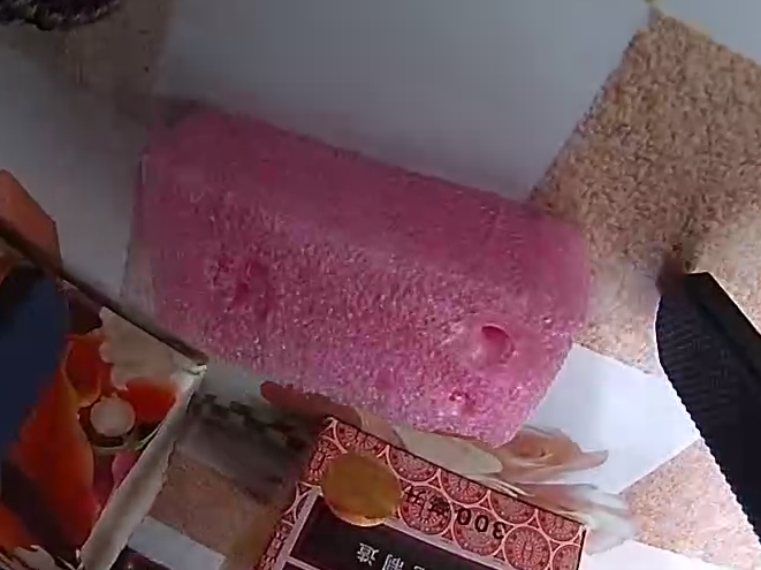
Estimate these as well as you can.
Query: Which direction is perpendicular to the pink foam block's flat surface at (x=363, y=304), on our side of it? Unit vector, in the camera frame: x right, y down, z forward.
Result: x=-0.24, y=0.57, z=-0.79
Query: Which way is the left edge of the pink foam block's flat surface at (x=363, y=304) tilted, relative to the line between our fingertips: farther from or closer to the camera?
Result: farther
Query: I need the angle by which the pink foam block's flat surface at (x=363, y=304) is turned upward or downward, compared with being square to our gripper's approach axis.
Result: 4° down
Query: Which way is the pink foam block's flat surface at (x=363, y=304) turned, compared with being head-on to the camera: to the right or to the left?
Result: left
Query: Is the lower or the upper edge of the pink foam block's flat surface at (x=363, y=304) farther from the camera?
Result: lower
